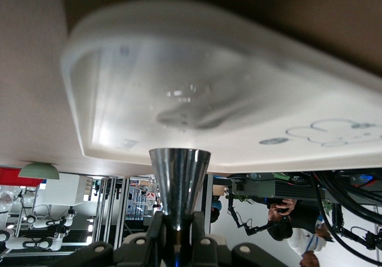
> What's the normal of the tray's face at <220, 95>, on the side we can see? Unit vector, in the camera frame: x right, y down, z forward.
(-0.08, 0.97, -0.23)
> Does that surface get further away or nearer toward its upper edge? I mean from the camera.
Nearer.
